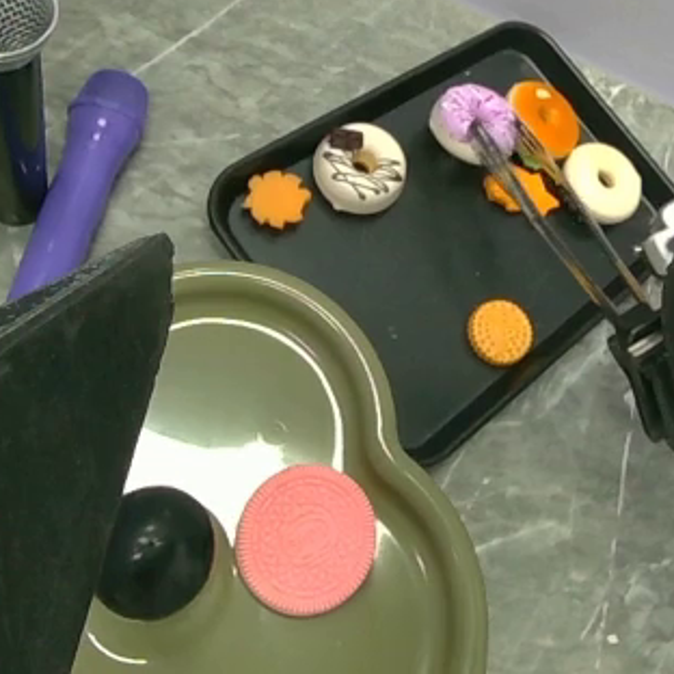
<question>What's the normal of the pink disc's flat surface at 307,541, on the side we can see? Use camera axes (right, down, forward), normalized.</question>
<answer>(0.10, -0.28, -0.95)</answer>
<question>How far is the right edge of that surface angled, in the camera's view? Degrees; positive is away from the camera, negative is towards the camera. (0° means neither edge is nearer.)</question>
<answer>4</answer>
